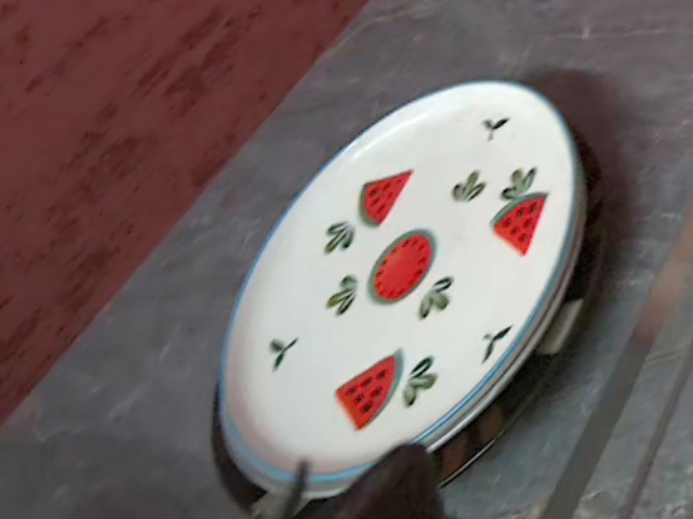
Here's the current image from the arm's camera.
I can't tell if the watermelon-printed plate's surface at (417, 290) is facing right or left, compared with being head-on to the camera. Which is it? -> Left
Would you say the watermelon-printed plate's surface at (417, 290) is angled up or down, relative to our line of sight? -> Up
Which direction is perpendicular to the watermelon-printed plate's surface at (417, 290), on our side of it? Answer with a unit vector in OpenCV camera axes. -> x=-0.65, y=-0.47, z=-0.60
